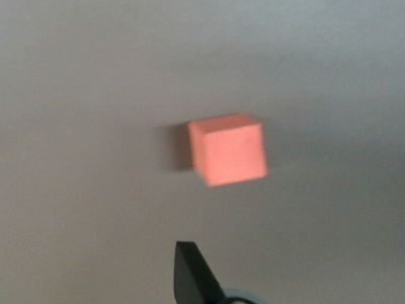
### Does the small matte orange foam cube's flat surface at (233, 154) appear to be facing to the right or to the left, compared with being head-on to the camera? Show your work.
Normal (right, down, forward): [0.26, 0.31, -0.91]
Result: right

